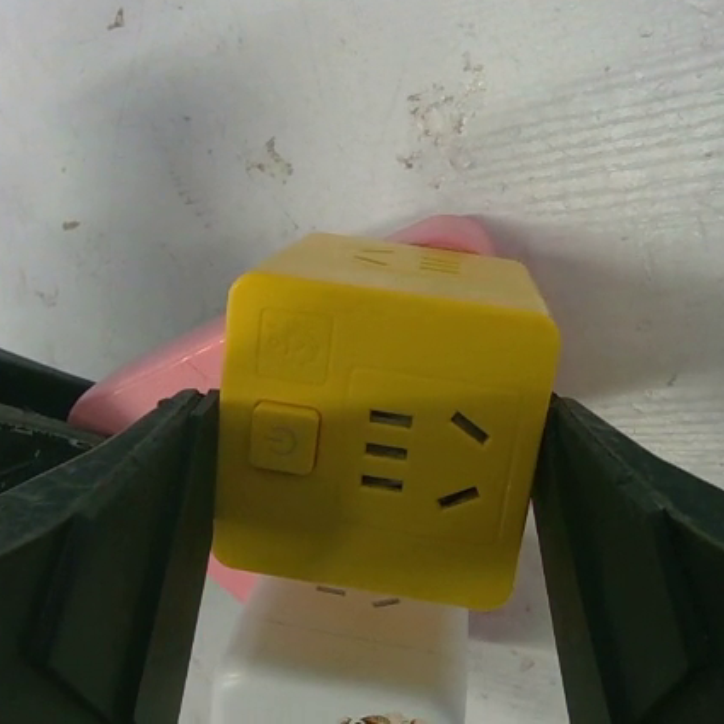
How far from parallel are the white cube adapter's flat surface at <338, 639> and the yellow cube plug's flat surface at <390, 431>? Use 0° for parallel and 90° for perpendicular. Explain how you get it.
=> Normal (right, down, forward): [0.11, -0.92, -0.38]
Other normal: [-0.15, 0.25, -0.96]
Result: 83 degrees.
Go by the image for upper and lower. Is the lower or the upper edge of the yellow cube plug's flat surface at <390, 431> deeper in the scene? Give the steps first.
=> Normal (right, down, forward): [-0.15, 0.25, -0.96]
Result: The lower edge.
